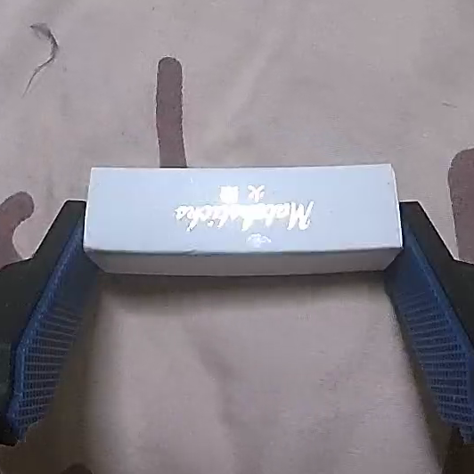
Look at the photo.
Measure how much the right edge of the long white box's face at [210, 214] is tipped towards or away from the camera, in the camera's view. Towards by 7°
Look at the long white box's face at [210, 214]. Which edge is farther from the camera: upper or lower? Upper
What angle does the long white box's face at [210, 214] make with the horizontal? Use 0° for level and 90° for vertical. 1°
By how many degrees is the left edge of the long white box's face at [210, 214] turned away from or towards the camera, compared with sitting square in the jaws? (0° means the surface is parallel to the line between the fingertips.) Away by 4°
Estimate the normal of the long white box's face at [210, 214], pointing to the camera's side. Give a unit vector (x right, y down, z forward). [-0.07, -0.29, -0.96]
